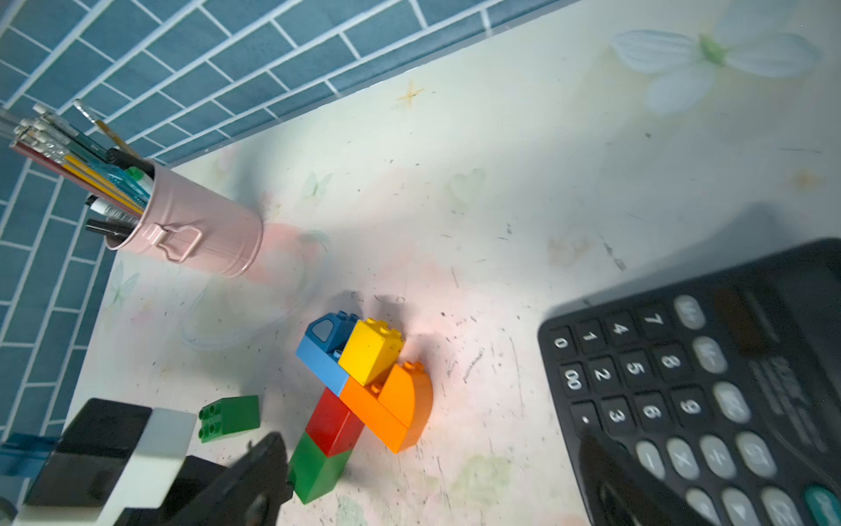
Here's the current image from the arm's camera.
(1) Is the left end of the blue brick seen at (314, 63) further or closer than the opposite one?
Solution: Further.
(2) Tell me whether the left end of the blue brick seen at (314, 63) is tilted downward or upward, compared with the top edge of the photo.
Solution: Down.
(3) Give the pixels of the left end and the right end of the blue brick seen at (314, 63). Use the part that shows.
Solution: (277, 82) and (349, 45)
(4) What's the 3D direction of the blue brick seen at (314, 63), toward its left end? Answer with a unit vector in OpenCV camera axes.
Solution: x=-0.90, y=0.08, z=0.43
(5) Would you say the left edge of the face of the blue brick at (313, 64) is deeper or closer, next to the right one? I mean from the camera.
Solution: Deeper.
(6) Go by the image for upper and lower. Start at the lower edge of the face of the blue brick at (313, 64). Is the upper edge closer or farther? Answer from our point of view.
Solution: Closer.
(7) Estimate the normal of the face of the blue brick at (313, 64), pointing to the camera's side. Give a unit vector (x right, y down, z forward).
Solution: x=-0.10, y=0.92, z=-0.37
